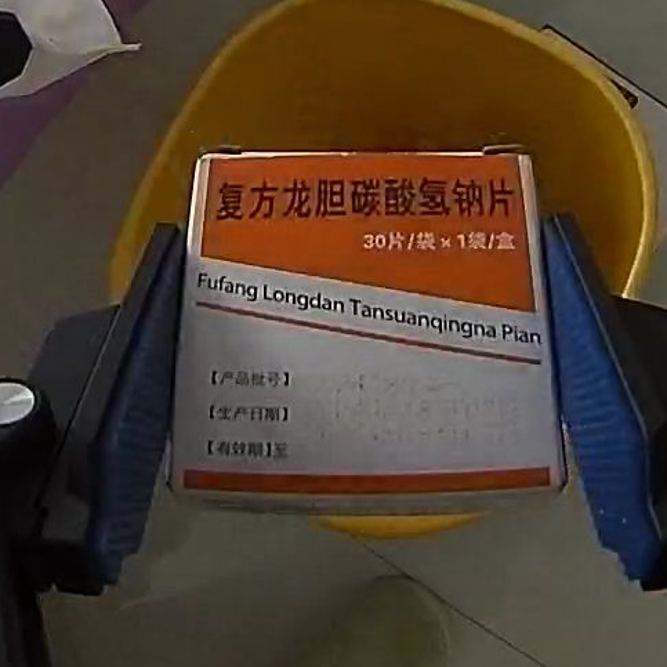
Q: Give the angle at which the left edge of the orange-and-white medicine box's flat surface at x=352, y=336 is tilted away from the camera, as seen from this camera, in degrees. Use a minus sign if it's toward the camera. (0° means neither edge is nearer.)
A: 2
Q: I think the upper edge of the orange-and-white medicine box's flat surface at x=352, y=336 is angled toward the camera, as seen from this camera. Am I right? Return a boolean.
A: False
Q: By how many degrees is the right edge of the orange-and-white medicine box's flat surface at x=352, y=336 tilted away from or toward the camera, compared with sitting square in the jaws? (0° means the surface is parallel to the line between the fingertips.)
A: Toward the camera by 1 degree
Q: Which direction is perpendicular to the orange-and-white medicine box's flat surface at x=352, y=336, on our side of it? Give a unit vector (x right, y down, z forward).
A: [-0.06, -0.29, -0.95]
